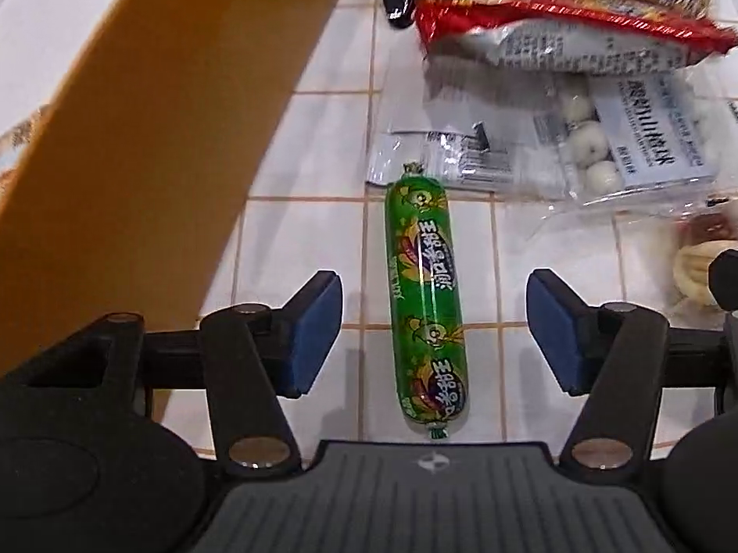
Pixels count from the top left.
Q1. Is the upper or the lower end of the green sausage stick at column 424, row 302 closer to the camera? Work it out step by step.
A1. Ends: upper column 413, row 164; lower column 436, row 439
Axis, lower to upper (right, down, forward): (-0.04, -0.96, 0.27)
Result: Lower.

